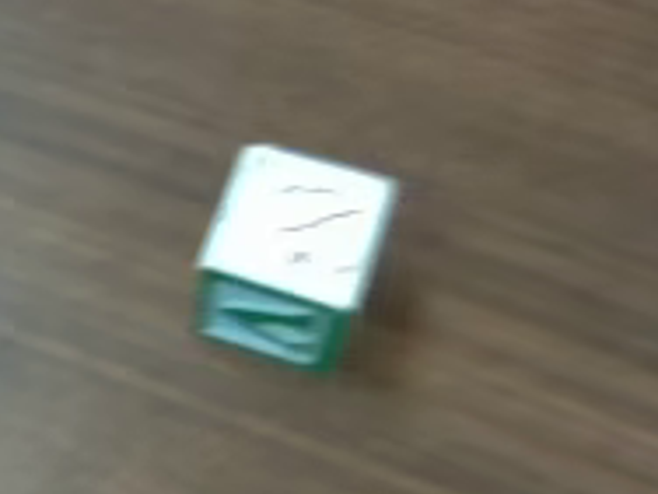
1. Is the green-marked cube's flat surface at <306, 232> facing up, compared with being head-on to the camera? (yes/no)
yes
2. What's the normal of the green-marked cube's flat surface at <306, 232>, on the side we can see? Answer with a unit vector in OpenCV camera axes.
[0.15, -0.50, -0.85]
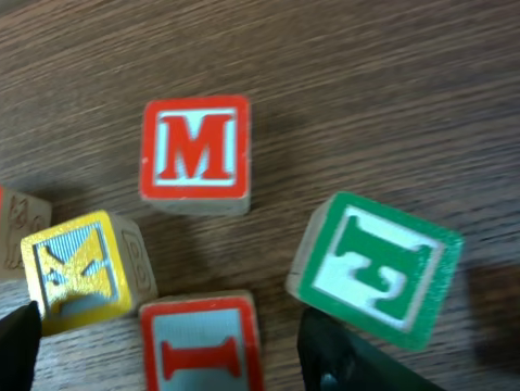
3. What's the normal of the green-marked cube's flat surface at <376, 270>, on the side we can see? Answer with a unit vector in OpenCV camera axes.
[-0.01, -0.23, -0.97]
